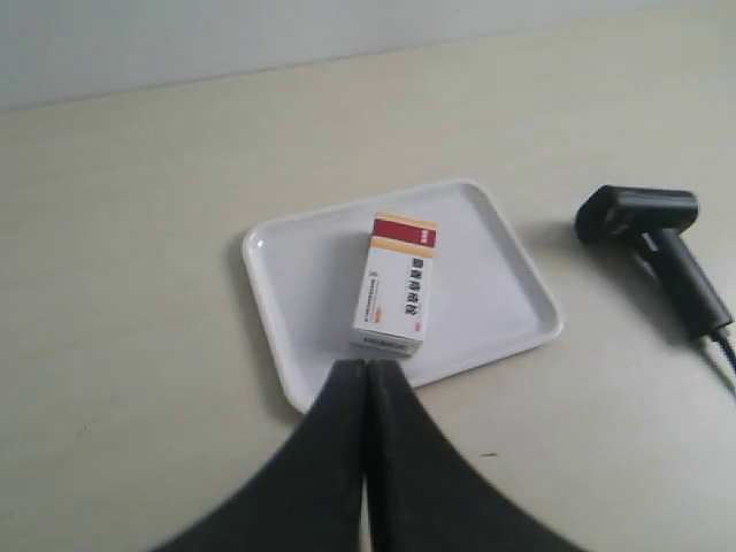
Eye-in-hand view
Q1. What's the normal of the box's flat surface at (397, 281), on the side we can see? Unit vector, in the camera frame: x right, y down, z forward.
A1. [0.13, -0.51, -0.85]

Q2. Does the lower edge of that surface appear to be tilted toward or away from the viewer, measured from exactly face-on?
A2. toward the viewer

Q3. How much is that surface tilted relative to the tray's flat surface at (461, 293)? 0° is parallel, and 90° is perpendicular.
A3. 1 deg

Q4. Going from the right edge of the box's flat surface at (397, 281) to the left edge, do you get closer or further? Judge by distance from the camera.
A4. closer

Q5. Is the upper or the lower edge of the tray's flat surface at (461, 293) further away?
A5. the upper edge

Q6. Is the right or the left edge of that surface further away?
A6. the right edge

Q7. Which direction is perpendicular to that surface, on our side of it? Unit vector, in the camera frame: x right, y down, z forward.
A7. [0.13, -0.52, -0.84]

